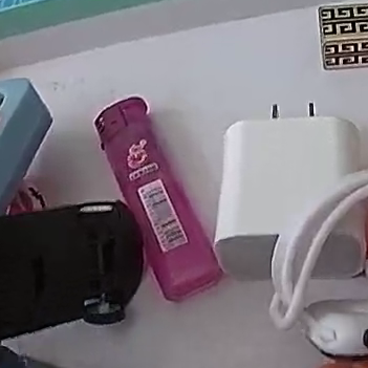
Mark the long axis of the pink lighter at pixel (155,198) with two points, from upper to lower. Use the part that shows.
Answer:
(115,103) and (197,292)
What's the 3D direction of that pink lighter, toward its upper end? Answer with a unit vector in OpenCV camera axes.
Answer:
(-0.35, -0.72, 0.60)
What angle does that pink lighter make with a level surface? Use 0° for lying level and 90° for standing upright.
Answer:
0 degrees
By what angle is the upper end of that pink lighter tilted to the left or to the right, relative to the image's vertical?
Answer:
24 degrees to the left
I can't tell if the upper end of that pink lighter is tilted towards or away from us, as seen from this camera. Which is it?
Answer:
away from us
